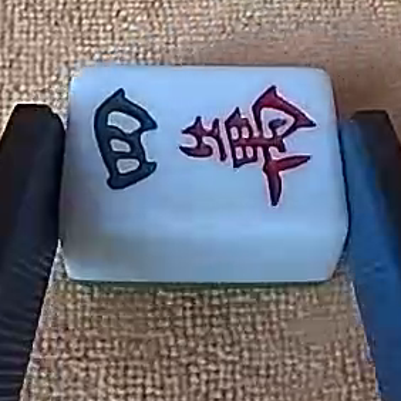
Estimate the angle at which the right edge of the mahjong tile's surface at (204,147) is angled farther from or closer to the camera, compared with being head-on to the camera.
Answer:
farther by 5 deg
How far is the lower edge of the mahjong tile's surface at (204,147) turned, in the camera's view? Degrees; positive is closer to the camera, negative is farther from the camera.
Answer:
25
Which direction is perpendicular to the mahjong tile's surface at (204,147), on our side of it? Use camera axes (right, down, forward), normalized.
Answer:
[0.07, -0.36, -0.93]
